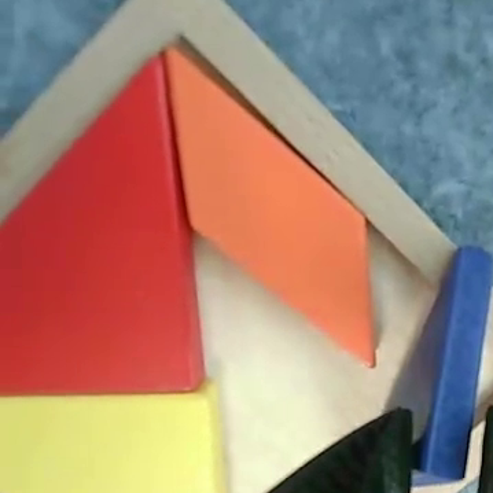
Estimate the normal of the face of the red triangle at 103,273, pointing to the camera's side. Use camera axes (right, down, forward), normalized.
[-0.19, 0.18, -0.96]
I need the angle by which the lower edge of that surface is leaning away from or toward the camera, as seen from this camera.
14° away.
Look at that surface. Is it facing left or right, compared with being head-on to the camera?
Left.
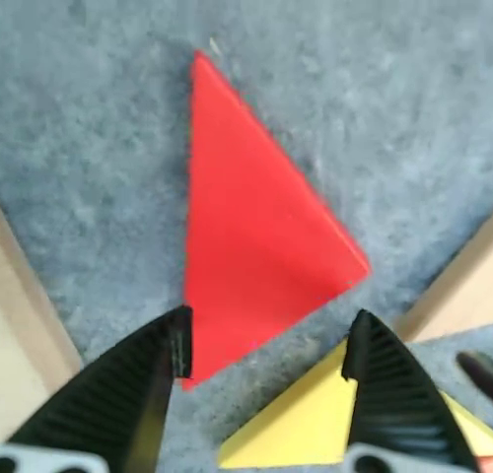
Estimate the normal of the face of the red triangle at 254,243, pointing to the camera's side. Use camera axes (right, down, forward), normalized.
[-0.06, 0.44, -0.89]
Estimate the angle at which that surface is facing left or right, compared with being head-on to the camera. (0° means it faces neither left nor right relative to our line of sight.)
3° left.
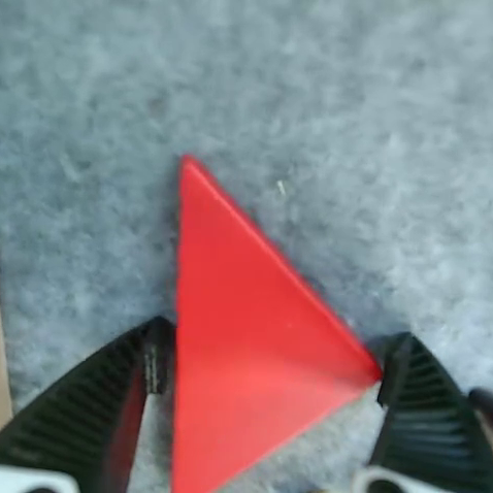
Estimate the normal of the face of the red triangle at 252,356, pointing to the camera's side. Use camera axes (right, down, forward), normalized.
[0.03, 0.34, -0.94]
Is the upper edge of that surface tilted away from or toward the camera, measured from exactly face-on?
Toward.
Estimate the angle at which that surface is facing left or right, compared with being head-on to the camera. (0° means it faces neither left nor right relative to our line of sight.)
2° right.
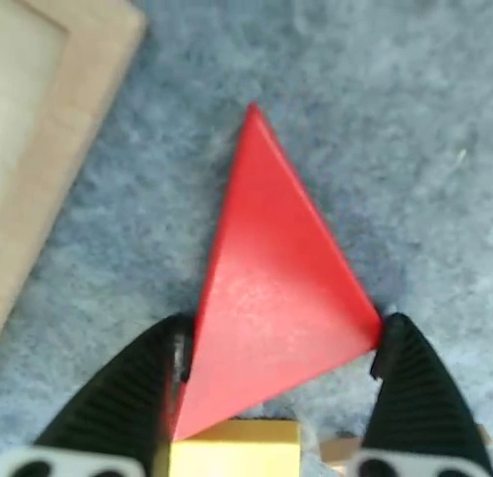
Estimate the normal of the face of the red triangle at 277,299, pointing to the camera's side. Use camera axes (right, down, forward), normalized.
[0.01, 0.41, -0.91]
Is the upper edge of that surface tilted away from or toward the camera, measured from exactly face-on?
Toward.
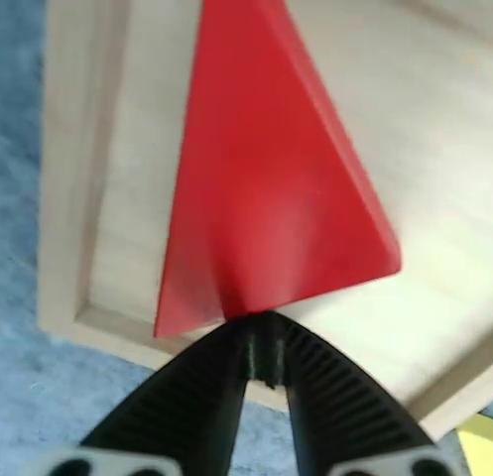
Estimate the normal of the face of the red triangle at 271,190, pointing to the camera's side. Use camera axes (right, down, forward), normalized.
[-0.24, 0.62, -0.75]
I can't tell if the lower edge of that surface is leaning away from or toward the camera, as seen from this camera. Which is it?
Away.
